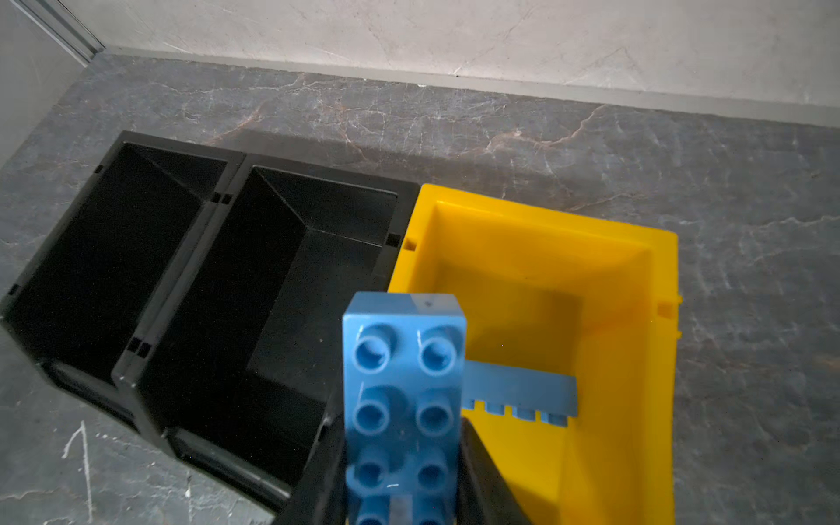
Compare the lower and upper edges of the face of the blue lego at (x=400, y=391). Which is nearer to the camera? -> upper
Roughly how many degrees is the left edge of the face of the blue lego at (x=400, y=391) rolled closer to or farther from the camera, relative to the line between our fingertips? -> farther by 2°
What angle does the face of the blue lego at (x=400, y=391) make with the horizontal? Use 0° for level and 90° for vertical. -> 27°
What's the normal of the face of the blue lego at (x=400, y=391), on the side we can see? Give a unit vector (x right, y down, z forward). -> (0.03, 0.08, -1.00)
